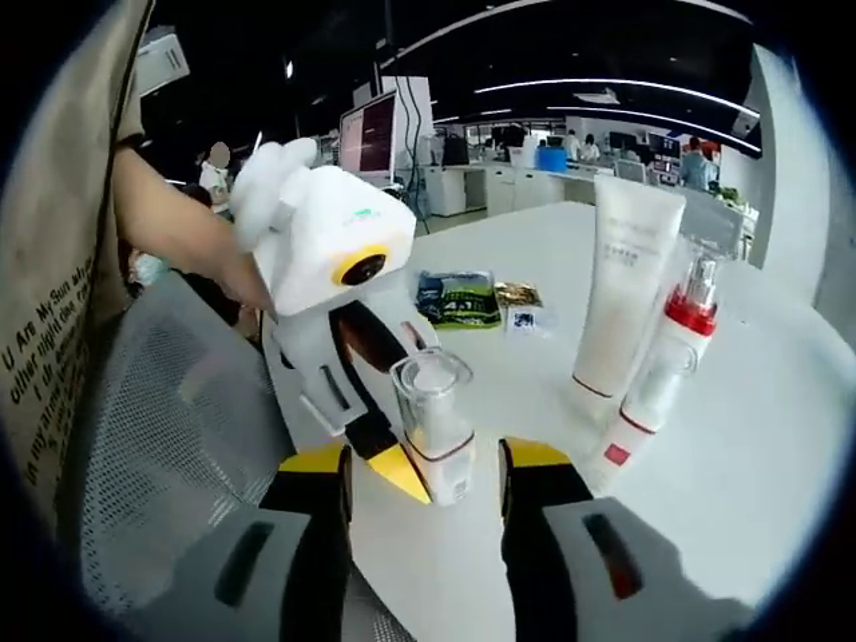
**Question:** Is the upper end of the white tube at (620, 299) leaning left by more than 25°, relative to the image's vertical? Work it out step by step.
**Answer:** Ends: upper (638, 180); lower (581, 413)
Result: nope

